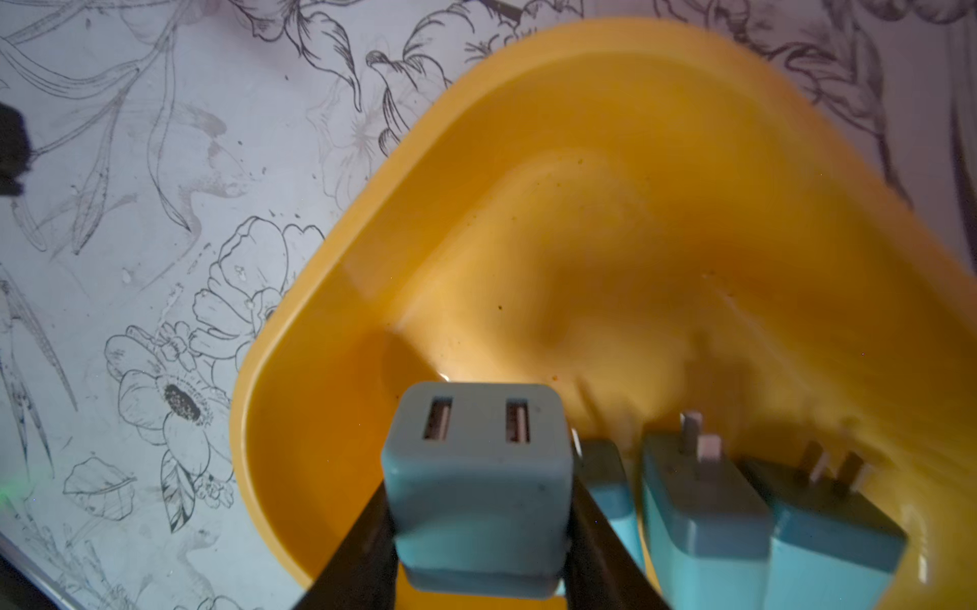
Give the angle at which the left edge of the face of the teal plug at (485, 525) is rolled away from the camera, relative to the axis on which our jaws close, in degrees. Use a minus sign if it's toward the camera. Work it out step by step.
Normal (right, down, forward): [-0.04, 0.36, -0.93]
Line between the fingertips: [1.00, 0.01, 0.01]
Result: 3
